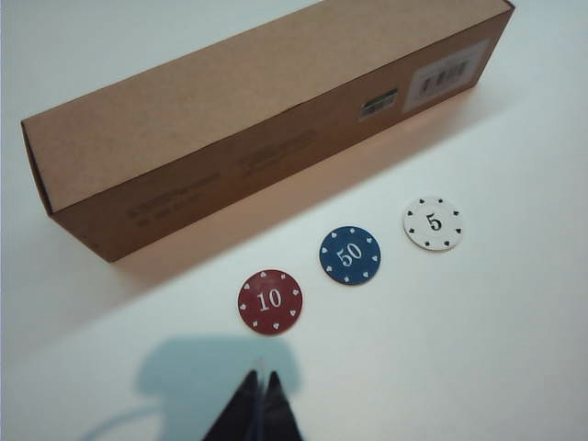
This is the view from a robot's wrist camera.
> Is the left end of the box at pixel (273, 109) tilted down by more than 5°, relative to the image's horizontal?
Yes.
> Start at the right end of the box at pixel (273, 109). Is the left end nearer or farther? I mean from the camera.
Nearer.
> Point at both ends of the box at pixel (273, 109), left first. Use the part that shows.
(42, 204) and (513, 9)
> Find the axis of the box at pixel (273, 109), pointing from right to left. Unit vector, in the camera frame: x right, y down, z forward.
[-0.89, 0.43, -0.19]
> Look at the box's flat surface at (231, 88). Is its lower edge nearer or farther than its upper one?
Nearer.
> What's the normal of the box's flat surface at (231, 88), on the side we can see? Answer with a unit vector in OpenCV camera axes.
[-0.02, -0.42, -0.91]
